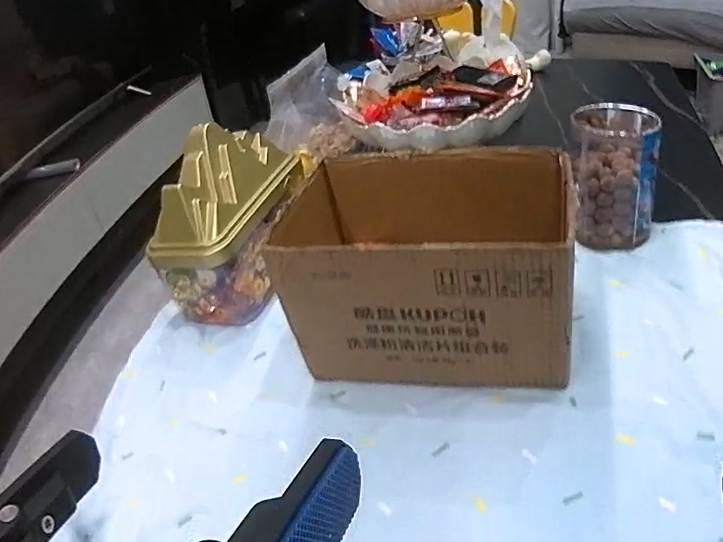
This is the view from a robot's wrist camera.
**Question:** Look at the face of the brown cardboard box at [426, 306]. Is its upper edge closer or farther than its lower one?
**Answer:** Closer.

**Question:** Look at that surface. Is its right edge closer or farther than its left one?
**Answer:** Closer.

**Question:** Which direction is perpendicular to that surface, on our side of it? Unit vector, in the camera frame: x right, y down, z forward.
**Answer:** [-0.28, 0.64, -0.72]

